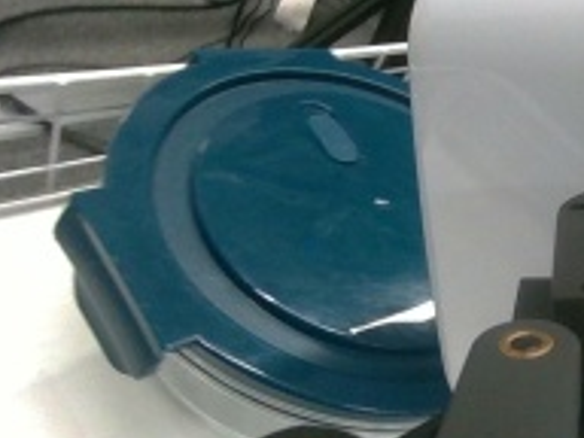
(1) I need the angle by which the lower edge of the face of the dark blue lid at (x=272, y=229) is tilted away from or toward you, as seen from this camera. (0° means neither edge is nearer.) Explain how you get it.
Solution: Normal (right, down, forward): (0.22, -0.63, -0.75)
Result: 39 deg toward.
